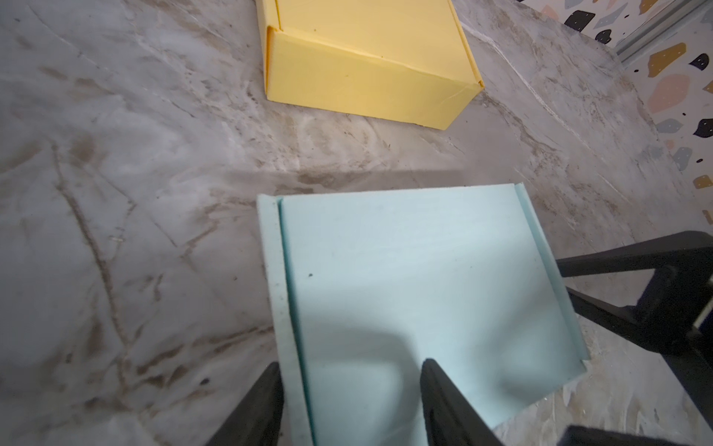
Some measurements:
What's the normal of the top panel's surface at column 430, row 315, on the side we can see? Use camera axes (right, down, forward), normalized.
(0.36, -0.35, -0.87)

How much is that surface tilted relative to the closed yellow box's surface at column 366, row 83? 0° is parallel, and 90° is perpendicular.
86 deg

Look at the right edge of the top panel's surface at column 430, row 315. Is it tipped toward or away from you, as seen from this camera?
away from me

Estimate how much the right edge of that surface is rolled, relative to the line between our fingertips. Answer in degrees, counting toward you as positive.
-20

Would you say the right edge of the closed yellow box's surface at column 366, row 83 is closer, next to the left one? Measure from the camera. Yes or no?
no

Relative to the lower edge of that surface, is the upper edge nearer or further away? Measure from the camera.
nearer

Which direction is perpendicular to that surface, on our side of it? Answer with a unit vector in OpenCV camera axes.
(0.21, 0.91, -0.36)

